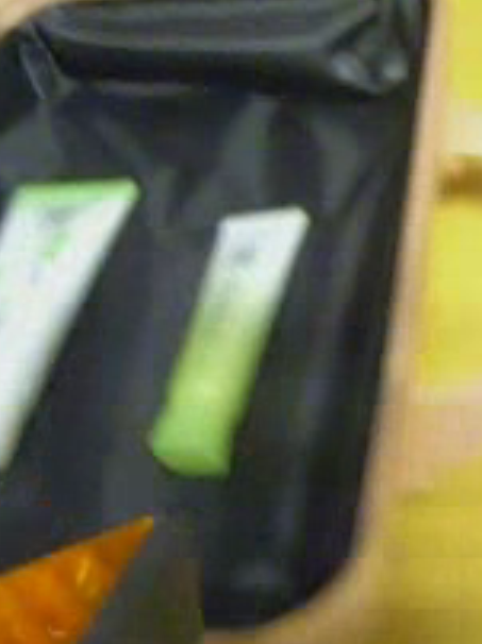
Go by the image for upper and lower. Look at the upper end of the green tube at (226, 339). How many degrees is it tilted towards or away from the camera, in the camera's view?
away from the camera by 29°

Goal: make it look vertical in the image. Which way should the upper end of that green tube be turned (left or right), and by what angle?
turn it left by 19°

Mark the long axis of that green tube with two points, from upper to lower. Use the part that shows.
(274, 204) and (180, 474)

